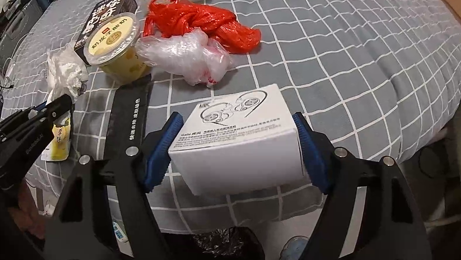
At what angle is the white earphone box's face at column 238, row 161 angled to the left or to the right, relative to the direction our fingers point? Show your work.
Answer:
Normal (right, down, forward): (-0.05, 0.40, -0.91)
Fingers: (0.04, -0.56, 0.83)
Result: 1 deg left.
